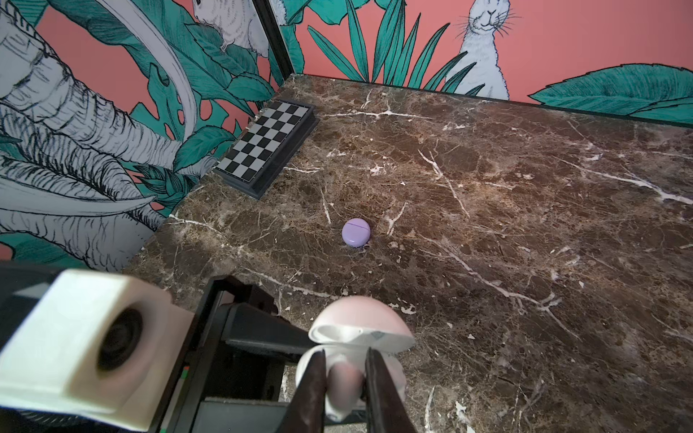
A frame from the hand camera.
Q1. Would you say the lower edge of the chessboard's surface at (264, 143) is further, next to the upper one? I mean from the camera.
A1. No

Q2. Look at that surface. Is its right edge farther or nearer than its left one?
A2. Nearer

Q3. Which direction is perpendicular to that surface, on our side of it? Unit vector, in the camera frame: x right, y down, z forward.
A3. (-0.19, -0.52, -0.83)

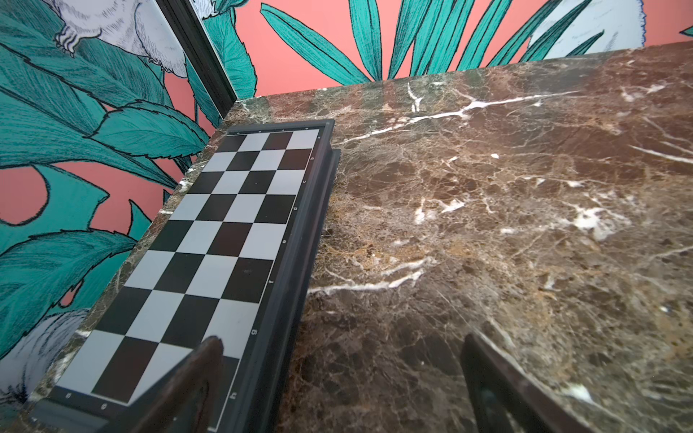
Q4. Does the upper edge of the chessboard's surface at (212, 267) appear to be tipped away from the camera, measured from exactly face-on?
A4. Yes

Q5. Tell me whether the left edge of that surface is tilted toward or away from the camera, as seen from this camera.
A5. Away

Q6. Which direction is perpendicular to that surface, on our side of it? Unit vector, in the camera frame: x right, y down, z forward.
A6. (-0.15, -0.61, -0.78)

